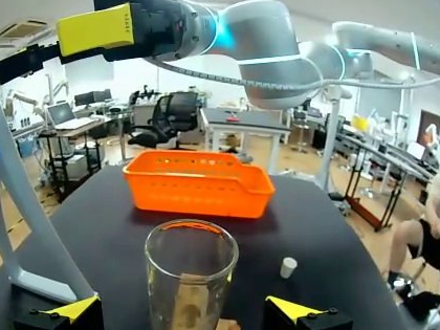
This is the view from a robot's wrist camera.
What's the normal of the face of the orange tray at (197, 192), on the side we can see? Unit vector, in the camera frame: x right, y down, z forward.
x=-0.01, y=0.48, z=-0.88
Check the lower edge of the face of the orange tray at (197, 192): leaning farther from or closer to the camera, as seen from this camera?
Farther
